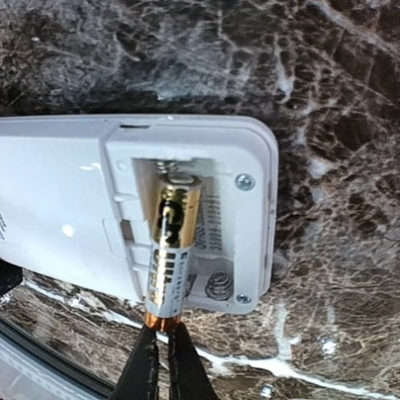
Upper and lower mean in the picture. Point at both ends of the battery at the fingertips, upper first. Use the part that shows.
column 180, row 172 and column 160, row 330
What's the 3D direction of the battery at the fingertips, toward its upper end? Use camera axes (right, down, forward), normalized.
(0.13, -0.93, -0.34)
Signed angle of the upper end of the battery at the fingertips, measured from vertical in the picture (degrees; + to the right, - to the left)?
7
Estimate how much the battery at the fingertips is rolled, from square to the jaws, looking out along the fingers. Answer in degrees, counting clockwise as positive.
6
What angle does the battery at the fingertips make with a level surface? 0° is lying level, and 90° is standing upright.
17 deg.
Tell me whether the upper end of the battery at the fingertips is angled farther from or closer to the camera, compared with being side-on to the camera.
Closer.
